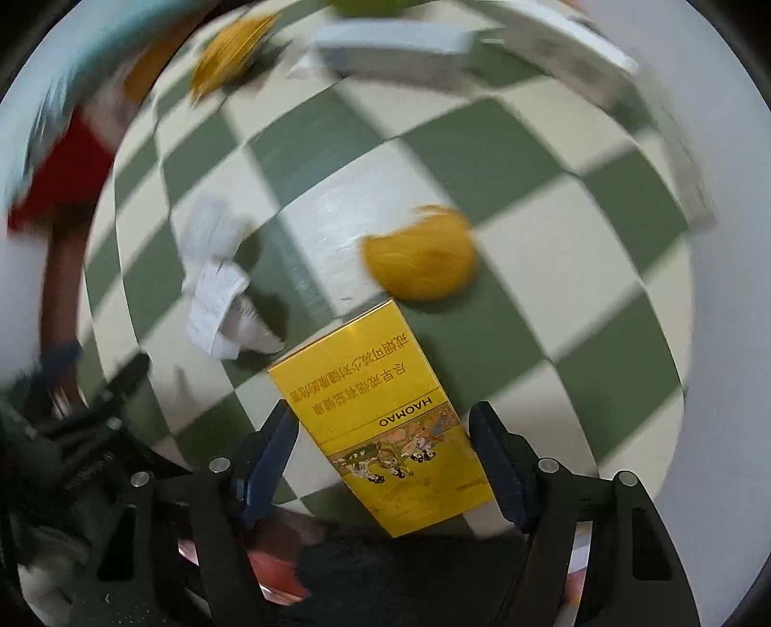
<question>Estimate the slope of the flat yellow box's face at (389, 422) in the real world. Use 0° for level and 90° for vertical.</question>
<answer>14°</answer>
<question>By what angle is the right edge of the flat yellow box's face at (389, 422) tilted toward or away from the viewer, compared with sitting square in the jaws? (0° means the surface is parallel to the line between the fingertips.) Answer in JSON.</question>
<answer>{"direction": "none", "degrees": 0}</answer>
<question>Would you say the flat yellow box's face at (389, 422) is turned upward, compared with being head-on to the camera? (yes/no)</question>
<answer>no</answer>
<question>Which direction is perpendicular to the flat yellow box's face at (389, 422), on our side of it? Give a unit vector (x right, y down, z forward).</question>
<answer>[0.01, 0.10, -0.99]</answer>
